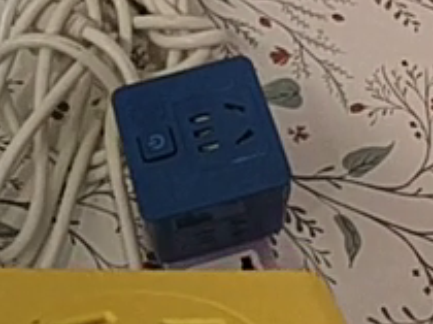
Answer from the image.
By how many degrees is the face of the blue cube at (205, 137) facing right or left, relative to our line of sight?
3° left

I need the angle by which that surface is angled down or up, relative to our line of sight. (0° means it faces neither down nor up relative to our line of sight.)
25° up

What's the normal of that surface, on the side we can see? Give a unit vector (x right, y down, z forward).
[-0.03, -0.39, -0.92]

